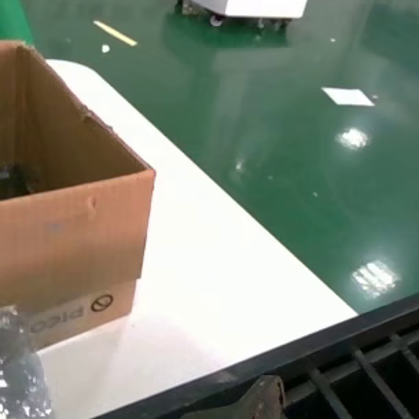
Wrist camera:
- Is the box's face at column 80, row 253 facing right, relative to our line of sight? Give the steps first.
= Normal (right, down, forward): x=0.54, y=0.58, z=-0.61
Result: Yep.
